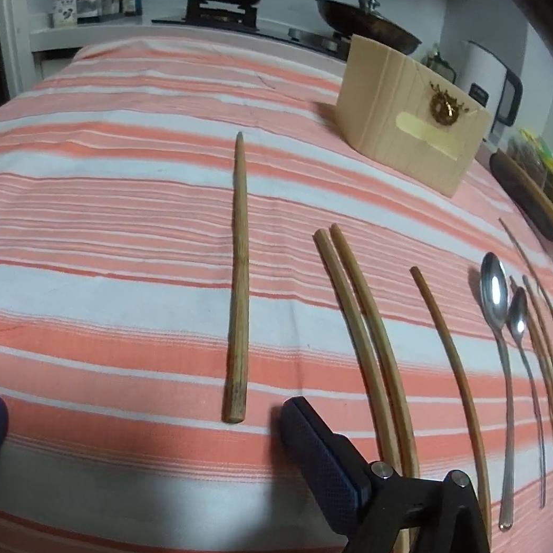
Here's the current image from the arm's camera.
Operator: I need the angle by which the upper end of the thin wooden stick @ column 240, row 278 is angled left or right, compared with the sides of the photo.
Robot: 1 degree right
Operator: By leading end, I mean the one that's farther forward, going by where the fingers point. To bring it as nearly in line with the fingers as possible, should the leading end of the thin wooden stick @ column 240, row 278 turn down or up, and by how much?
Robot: turn it 40 degrees down
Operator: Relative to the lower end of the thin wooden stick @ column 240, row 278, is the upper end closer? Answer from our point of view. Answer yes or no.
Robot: no
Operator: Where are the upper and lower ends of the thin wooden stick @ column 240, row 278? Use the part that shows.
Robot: column 236, row 132 and column 231, row 423
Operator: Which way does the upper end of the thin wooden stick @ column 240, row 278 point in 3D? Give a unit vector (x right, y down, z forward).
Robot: x=-0.05, y=-0.74, z=0.67
